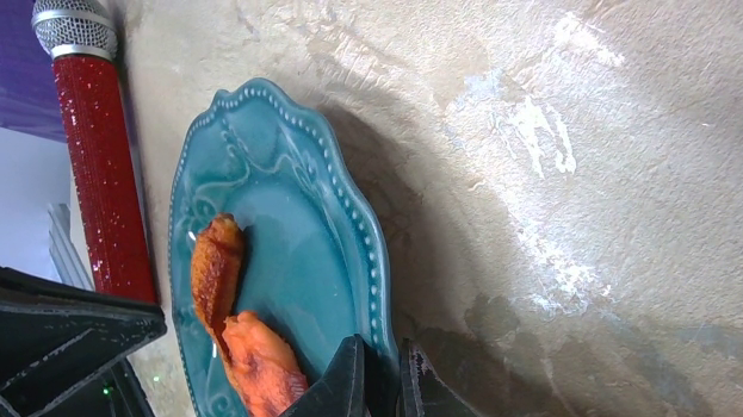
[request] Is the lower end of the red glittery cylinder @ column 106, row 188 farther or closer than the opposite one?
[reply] Closer
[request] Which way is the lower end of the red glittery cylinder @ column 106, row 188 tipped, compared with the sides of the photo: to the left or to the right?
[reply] To the right
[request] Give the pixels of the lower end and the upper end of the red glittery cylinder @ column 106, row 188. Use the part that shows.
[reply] column 126, row 306 and column 82, row 55
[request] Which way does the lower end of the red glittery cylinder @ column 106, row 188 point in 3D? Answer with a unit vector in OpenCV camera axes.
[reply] (0.12, 0.99, -0.08)
